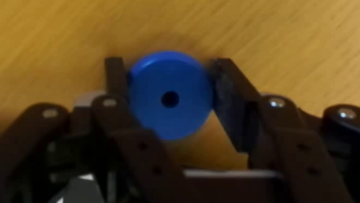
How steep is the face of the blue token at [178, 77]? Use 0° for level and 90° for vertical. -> 1 degree
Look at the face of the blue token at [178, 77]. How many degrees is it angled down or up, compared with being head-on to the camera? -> down by 20 degrees
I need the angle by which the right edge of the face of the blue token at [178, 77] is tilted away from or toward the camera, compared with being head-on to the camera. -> away by 12 degrees
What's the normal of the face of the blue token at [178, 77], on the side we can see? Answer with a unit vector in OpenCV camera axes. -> x=0.20, y=0.39, z=-0.90
